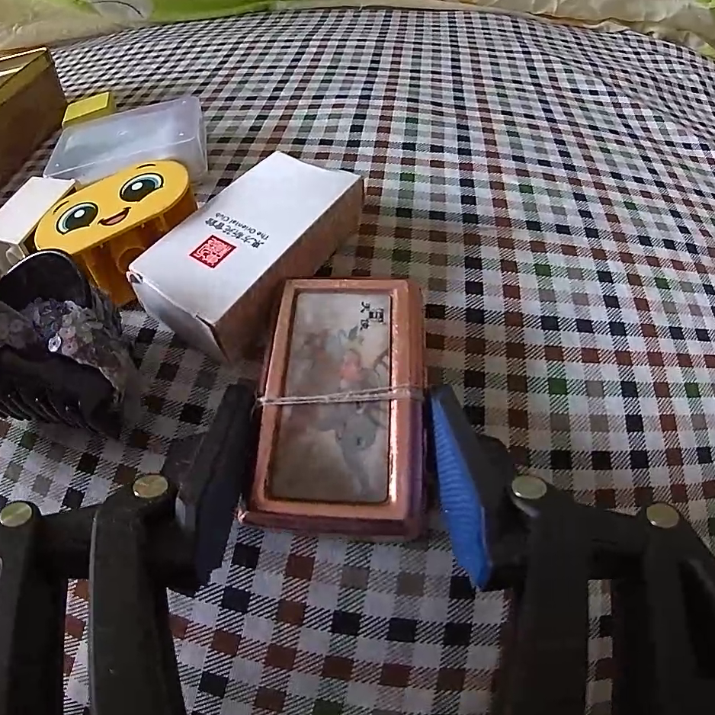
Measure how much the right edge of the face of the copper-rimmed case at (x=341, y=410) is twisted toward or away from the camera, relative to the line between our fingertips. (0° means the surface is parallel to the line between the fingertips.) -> toward by 5 degrees
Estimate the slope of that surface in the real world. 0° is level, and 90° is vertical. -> 3 degrees
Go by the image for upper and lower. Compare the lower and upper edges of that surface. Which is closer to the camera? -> lower
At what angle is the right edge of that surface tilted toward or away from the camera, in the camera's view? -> toward by 5 degrees
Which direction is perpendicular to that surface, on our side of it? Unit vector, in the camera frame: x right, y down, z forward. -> [-0.05, -0.50, -0.86]
